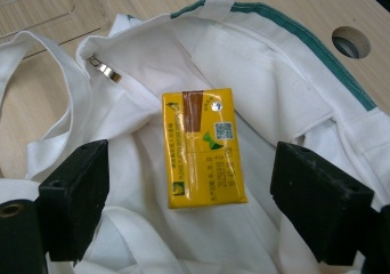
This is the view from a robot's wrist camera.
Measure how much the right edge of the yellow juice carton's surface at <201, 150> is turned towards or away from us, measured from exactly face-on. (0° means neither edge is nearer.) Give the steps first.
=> Normal (right, down, forward): [0.08, -0.27, -0.96]
Result: away from us by 6°
